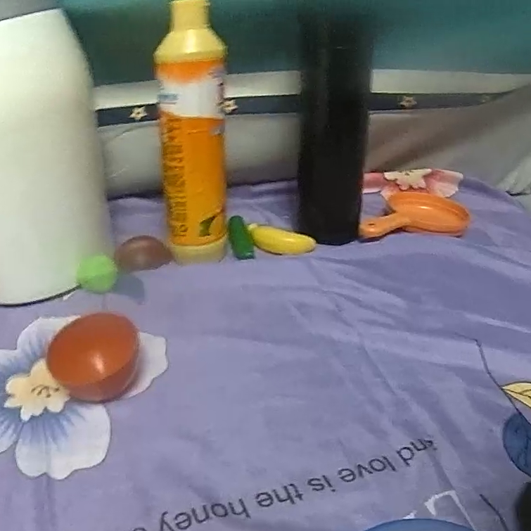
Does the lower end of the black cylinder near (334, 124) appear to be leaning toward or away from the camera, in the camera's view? away
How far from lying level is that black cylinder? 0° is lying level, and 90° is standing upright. 87°
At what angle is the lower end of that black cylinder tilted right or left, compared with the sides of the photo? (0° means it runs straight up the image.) left by 3°
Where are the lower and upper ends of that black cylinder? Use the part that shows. (328, 245) and (339, 7)
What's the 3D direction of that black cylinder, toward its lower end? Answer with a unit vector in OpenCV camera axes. (0.02, 0.89, 0.46)
